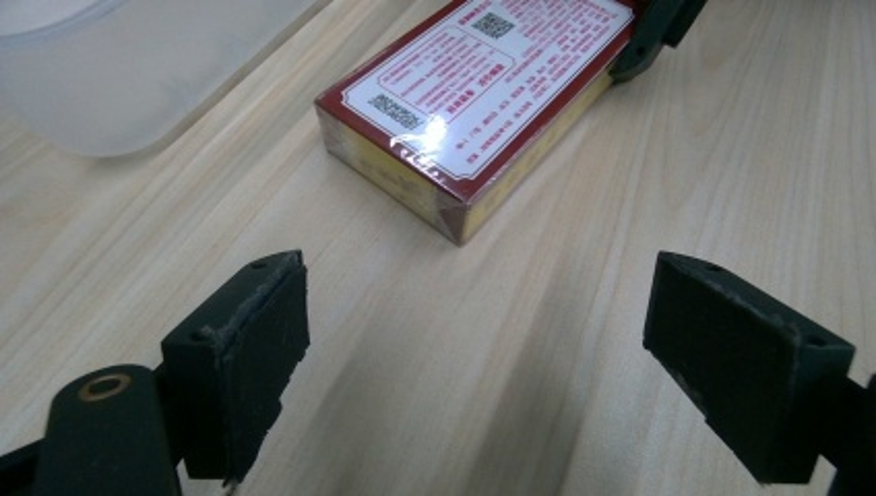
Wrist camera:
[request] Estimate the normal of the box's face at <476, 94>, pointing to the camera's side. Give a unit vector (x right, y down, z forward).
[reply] [0.06, -0.44, -0.89]
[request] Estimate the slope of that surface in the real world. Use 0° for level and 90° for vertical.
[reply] 2°
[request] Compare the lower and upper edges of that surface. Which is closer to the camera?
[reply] the lower edge
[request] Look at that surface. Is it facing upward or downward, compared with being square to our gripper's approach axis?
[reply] upward
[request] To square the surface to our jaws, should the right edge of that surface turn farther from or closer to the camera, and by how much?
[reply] turn it 4° closer to the camera
